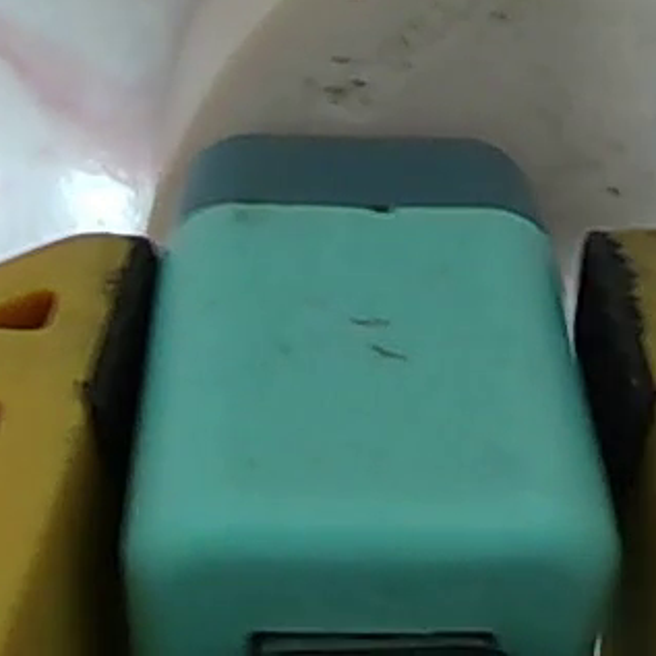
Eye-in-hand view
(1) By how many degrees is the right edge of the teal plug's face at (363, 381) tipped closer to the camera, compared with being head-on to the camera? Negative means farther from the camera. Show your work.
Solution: Normal (right, down, forward): x=0.01, y=-0.79, z=-0.61
Result: -2
